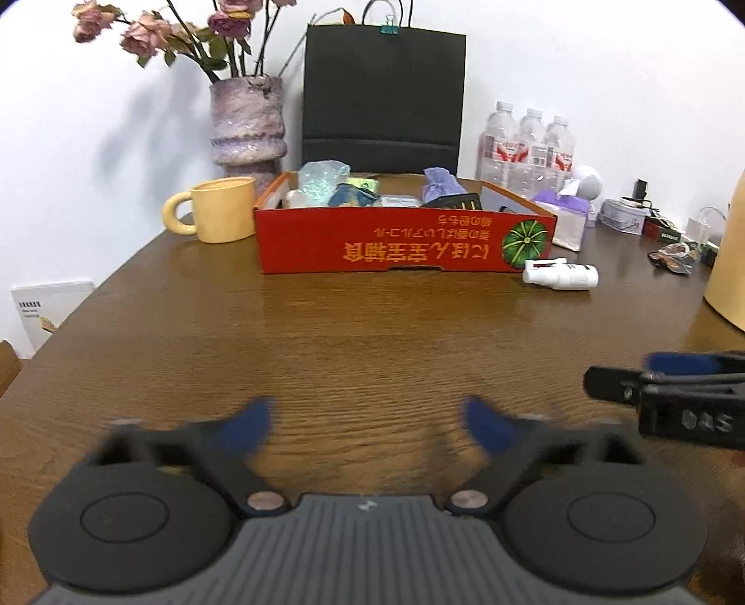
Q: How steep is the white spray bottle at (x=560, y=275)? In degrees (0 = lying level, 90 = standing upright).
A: 0°
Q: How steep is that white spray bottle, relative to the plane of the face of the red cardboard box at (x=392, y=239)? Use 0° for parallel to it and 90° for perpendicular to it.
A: 10°
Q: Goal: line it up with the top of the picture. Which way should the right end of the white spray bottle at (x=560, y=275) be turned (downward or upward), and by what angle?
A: Turn it upward by 7°
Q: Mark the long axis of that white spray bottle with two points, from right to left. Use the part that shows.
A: (x=599, y=280) and (x=522, y=270)
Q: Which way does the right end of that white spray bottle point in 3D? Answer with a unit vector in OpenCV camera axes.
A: x=1.00, y=0.06, z=-0.03
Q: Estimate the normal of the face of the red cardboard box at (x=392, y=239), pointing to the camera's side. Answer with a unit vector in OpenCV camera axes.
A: x=0.11, y=0.56, z=-0.82
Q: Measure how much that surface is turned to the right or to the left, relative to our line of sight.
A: To the right by 10°
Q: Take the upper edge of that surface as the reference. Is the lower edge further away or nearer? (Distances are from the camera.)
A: Further away
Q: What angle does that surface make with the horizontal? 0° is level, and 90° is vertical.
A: 85°
